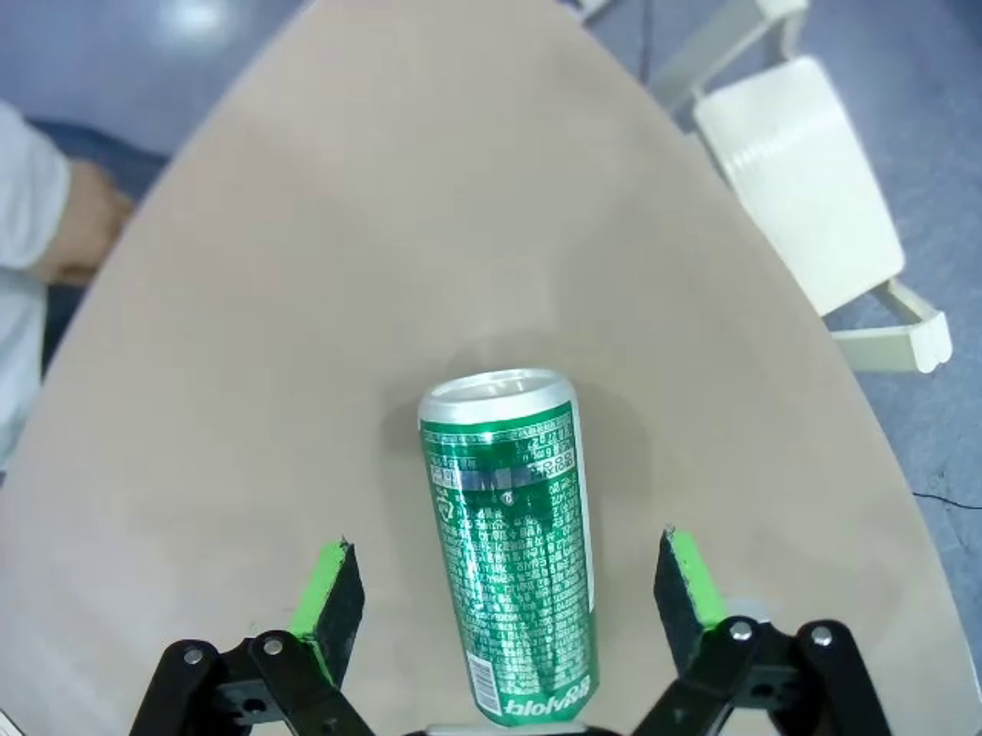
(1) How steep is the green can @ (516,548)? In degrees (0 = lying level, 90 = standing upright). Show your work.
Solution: Ends: lower (538,725); upper (493,371)
Axis, upper to lower (right, down, forward): [0.13, 0.98, 0.16]
Up: [-0.11, 0.18, -0.98]
Result: 1 degree
